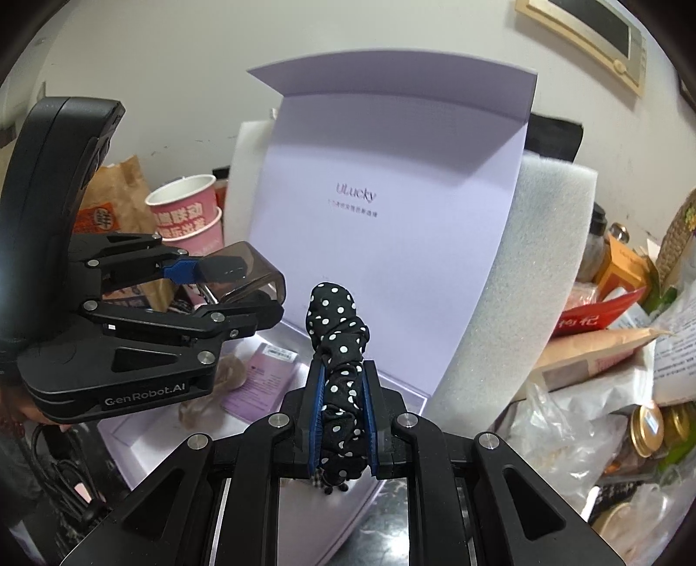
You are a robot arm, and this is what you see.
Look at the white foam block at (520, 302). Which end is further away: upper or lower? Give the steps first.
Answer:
Ends: upper (554, 156); lower (452, 436)
Axis, lower to upper (right, down, forward): [0.16, -0.93, -0.34]
Result: lower
